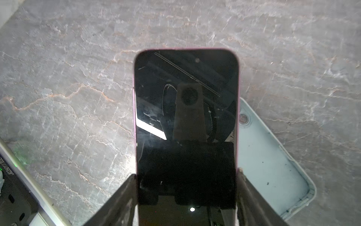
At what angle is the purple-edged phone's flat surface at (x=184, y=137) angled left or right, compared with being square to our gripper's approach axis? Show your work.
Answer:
Normal (right, down, forward): x=-0.06, y=0.09, z=-0.99
Fingers: x=0.02, y=-0.48, z=0.88
Result: 2° left.
